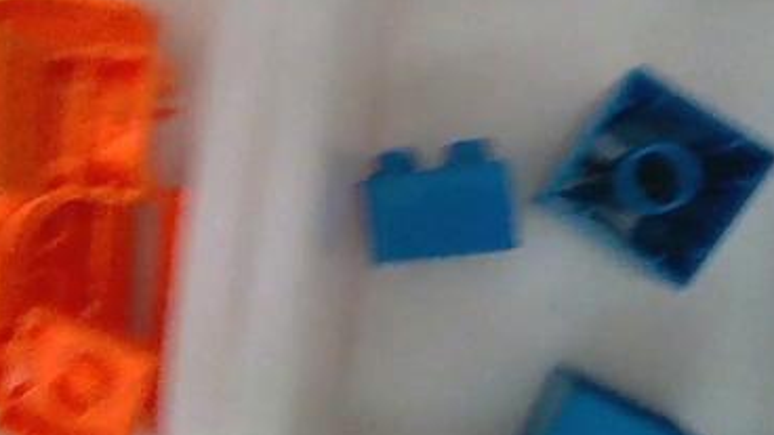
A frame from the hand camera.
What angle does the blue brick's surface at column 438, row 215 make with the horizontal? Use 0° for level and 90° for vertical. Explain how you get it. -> Normal (right, down, forward): x=-0.09, y=0.08, z=-0.99
Up: x=-0.08, y=0.01, z=-1.00
Result: 4°
